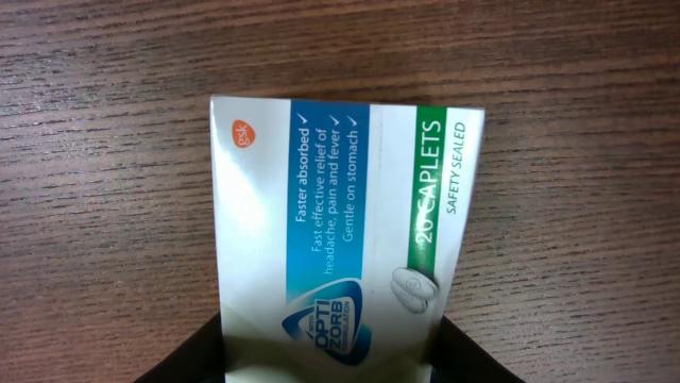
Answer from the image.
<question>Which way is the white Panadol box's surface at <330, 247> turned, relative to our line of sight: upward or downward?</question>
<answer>down</answer>
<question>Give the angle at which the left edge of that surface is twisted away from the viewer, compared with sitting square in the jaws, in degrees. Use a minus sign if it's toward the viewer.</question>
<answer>0</answer>
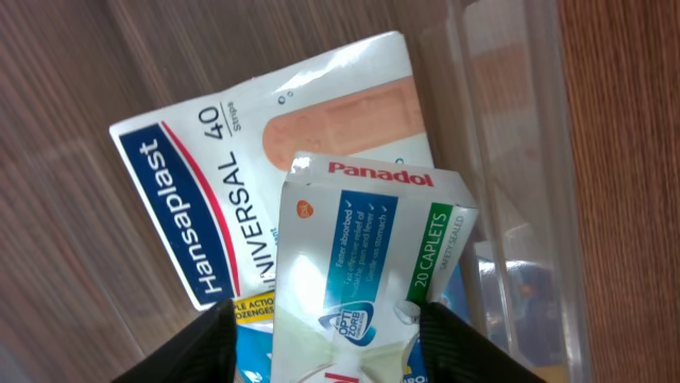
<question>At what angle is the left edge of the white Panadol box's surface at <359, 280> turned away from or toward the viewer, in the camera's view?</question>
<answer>2 deg away</answer>
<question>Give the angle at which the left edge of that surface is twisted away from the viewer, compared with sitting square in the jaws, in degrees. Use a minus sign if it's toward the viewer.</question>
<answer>4</answer>
